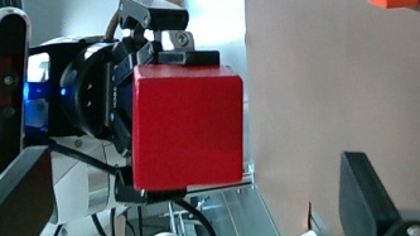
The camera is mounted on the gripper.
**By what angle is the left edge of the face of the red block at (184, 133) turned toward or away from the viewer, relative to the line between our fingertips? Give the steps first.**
Normal (right, down, forward): (0.09, 0.21, -0.97)
Line between the fingertips: (1.00, -0.01, -0.04)
Result: toward the viewer by 7 deg

